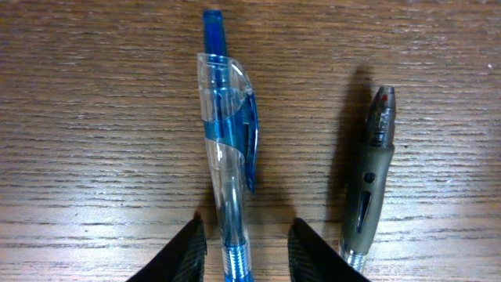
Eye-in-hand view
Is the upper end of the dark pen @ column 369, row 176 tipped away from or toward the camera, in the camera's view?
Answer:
toward
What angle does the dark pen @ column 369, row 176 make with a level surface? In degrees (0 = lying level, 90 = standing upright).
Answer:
4 degrees
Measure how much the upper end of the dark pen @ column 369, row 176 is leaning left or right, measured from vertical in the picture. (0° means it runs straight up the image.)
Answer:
right by 12 degrees
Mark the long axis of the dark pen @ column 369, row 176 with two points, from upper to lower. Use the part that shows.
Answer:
column 387, row 86 and column 350, row 268
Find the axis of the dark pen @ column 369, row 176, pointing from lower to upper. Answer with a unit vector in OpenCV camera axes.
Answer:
x=0.04, y=-0.95, z=-0.30
